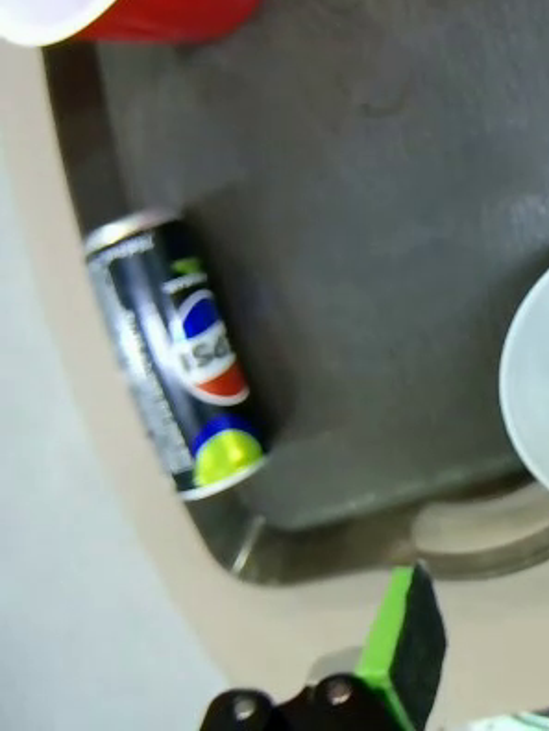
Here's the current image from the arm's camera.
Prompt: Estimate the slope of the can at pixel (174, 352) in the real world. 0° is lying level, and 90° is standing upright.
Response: 1 degree

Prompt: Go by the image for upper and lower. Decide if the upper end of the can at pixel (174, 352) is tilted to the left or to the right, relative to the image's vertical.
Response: left

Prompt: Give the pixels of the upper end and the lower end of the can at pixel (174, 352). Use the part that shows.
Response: (127, 216) and (232, 485)

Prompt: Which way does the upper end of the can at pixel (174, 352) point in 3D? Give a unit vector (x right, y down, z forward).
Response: (-0.38, -0.92, -0.10)

